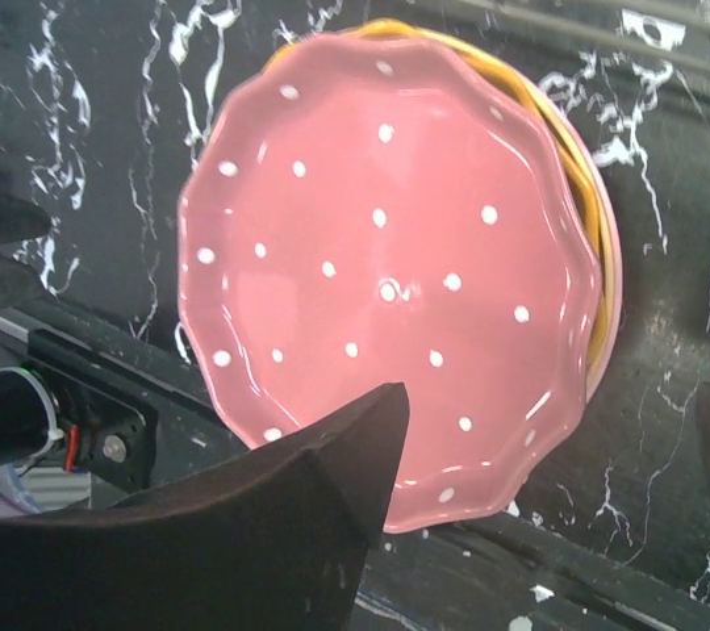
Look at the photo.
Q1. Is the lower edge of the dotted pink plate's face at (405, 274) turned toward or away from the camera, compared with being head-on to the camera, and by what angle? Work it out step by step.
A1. Normal (right, down, forward): x=-0.62, y=0.15, z=-0.77
Result: away from the camera by 6°

